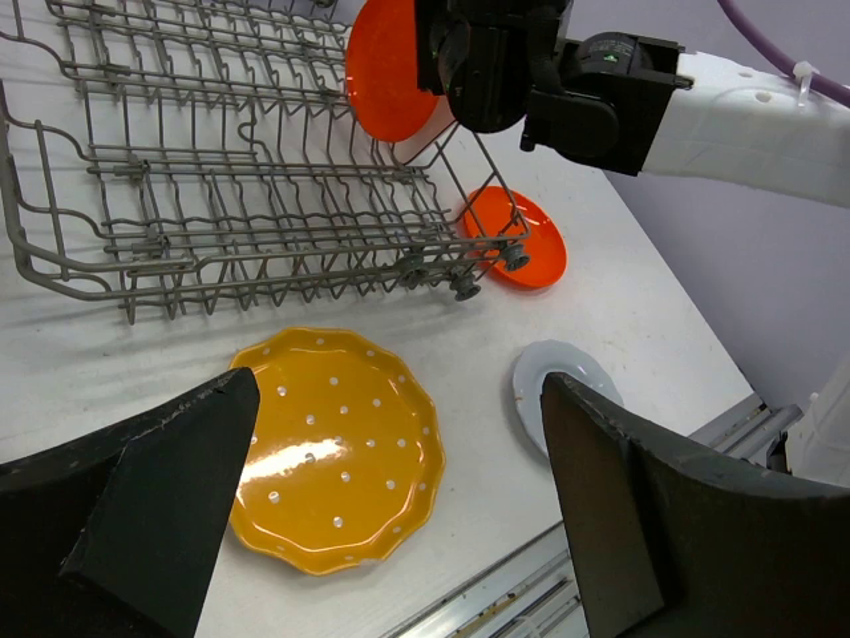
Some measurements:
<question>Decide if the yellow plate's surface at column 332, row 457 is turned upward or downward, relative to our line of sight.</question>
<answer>Upward</answer>
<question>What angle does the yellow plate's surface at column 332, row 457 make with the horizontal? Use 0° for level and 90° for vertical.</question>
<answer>1°</answer>
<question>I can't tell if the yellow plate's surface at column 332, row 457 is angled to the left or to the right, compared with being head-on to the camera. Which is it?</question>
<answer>To the right</answer>
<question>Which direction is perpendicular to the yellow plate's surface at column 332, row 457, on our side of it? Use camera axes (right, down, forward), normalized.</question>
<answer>(0.44, -0.47, -0.77)</answer>
